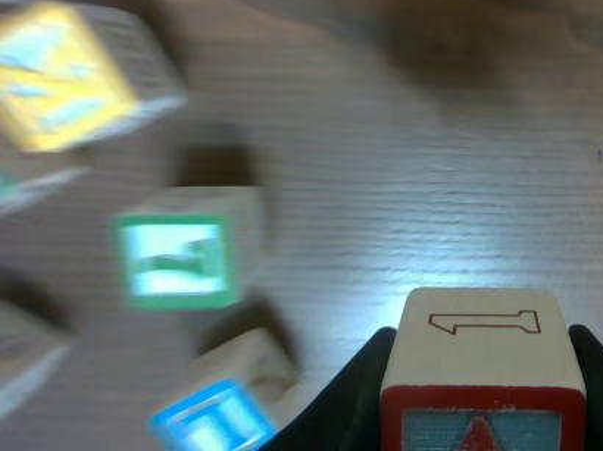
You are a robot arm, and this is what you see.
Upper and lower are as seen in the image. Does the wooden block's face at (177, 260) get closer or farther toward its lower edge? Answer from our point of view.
Farther.
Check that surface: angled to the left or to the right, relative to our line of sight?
To the left.
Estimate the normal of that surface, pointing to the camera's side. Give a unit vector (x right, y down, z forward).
(-0.24, 0.37, -0.90)
